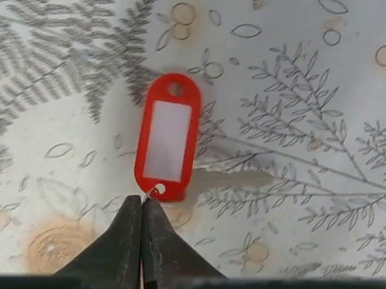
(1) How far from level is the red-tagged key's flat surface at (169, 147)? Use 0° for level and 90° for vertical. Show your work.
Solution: Normal (right, down, forward): [0.24, 0.00, -0.97]
Up: [0.04, 0.33, -0.94]
Result: 23 degrees
